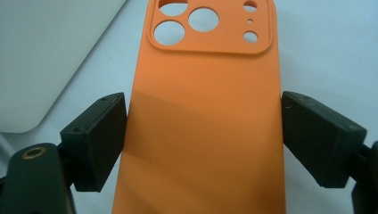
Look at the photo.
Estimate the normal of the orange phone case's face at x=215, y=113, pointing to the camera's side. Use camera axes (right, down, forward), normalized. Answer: x=-0.06, y=-0.21, z=-0.98
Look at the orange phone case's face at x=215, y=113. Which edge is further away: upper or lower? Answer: upper
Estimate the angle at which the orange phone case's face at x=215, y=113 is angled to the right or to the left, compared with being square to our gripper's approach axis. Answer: 5 deg left
